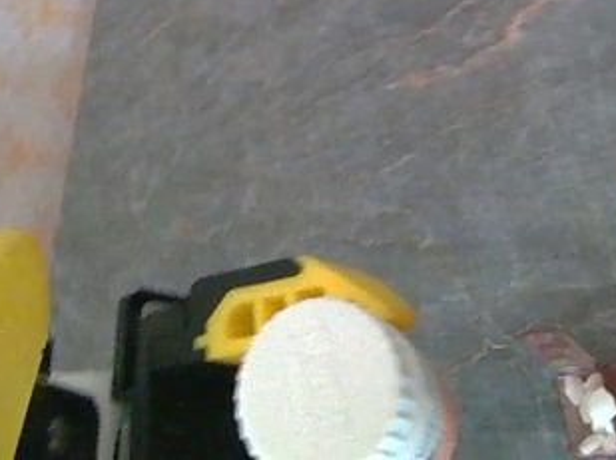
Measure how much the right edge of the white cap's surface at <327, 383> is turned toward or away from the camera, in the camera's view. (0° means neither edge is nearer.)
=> Toward the camera by 15°.
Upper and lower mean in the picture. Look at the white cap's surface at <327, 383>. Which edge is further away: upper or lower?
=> The upper edge.
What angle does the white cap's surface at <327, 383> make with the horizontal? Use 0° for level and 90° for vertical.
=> 29°.
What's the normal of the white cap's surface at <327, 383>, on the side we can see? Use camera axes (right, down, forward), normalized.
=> (-0.28, -0.30, -0.91)
